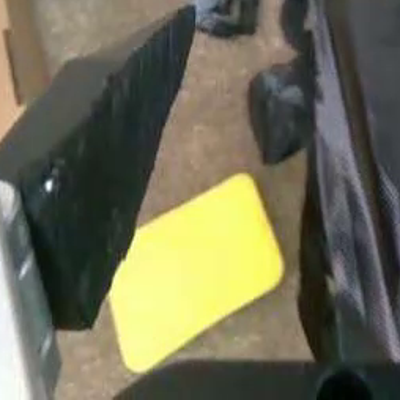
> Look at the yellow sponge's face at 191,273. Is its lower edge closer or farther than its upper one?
Closer
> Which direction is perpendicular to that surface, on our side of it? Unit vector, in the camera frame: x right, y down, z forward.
(-0.11, -0.27, -0.96)
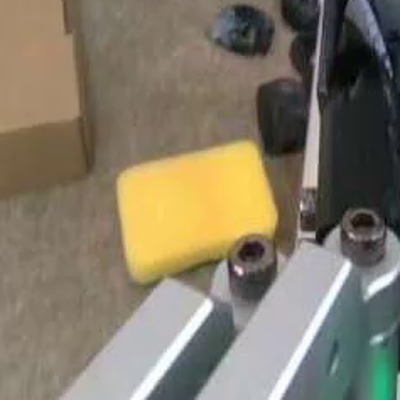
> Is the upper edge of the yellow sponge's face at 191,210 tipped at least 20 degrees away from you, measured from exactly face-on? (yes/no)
Yes
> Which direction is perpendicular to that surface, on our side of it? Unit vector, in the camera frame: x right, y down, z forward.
(0.03, -0.58, -0.81)
